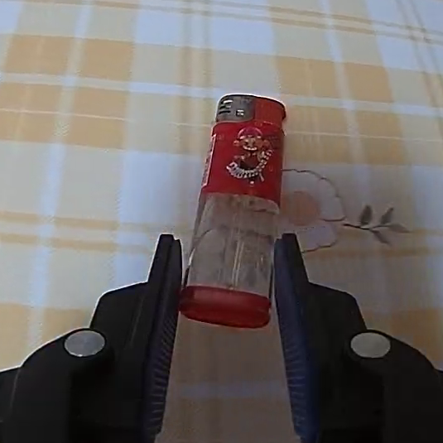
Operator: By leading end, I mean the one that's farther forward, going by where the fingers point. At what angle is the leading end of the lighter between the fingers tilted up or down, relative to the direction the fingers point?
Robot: Up by 23°.
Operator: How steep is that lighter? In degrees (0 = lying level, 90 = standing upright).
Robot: 15°.
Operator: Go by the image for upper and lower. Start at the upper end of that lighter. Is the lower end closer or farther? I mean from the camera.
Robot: Closer.
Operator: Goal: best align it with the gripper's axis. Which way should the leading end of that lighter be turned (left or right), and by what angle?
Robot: Turn it left by 6°.
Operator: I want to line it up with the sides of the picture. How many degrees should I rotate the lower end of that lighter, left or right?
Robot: Turn it right by 5°.
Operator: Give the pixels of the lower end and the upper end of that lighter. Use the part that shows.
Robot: (229, 326) and (251, 94)
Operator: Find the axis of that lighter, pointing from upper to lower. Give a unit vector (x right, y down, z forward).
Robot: x=-0.10, y=0.76, z=-0.64
